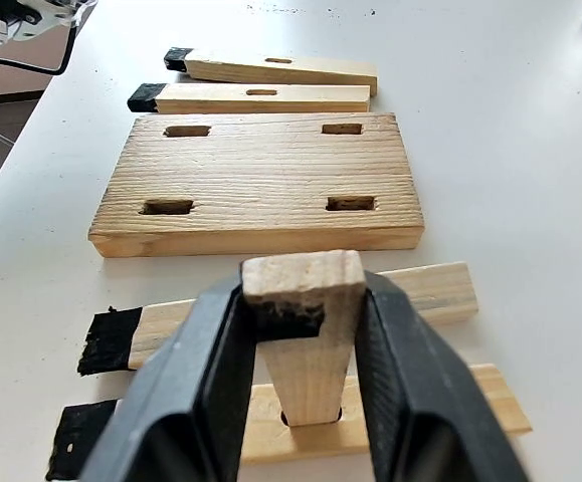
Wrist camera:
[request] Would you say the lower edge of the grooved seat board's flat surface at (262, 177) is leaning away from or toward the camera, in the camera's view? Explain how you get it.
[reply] Normal (right, down, forward): [-0.05, -0.57, -0.82]
Result: Toward
